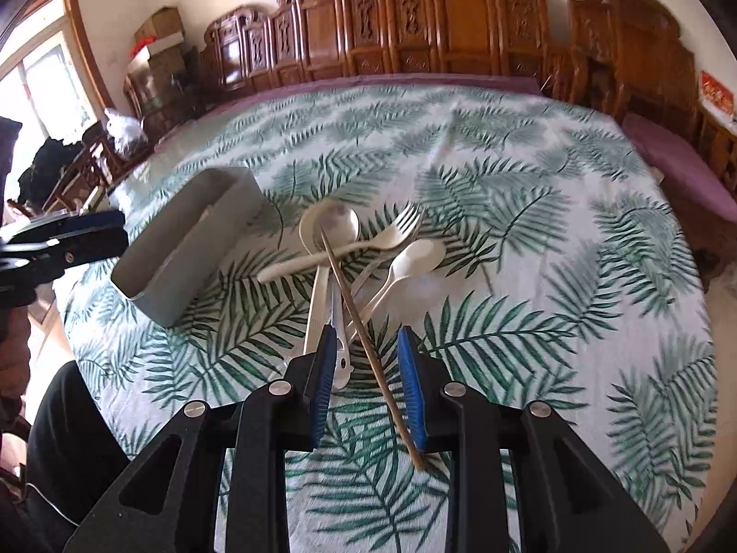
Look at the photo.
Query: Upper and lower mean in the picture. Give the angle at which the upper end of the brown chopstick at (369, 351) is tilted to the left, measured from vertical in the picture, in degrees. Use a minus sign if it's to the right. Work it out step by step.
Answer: Ends: upper (321, 228); lower (421, 471)
Result: 22
